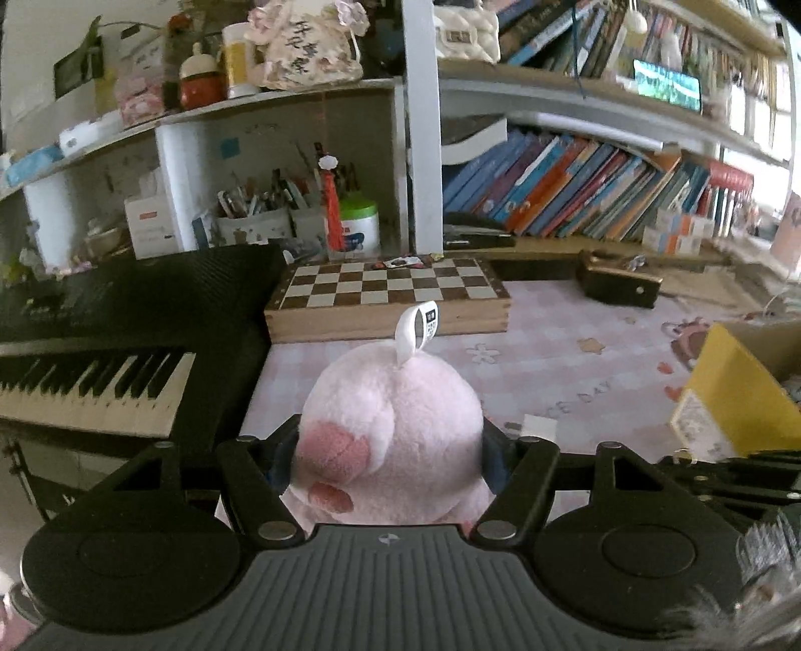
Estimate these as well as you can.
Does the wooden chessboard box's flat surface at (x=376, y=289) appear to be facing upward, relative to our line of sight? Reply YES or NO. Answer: YES
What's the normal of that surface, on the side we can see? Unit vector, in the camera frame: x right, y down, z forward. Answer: (-0.03, -0.84, -0.54)
